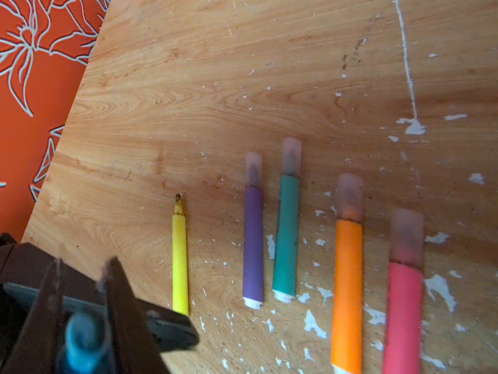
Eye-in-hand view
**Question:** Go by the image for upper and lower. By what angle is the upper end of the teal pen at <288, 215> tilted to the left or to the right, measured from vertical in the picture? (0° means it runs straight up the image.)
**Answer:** Right by 3°.

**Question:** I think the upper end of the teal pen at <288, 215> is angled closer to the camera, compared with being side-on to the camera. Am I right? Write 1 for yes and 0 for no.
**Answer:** 0

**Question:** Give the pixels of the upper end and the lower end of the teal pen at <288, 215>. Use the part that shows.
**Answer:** <293, 137> and <283, 302>

